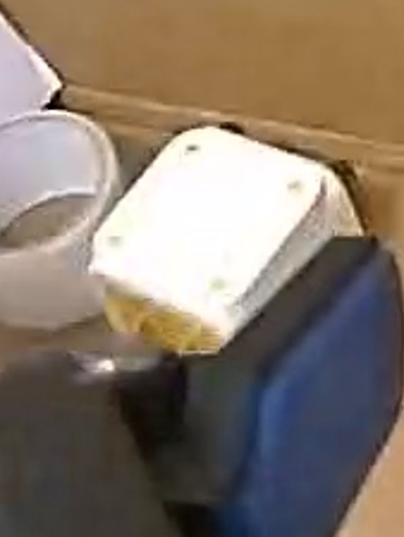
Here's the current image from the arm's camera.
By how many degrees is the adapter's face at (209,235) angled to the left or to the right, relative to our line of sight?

left by 22°

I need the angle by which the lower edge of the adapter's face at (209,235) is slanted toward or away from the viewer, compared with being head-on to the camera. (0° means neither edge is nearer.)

toward by 36°

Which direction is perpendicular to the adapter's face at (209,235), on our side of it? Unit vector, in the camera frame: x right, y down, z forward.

x=-0.32, y=-0.55, z=-0.77

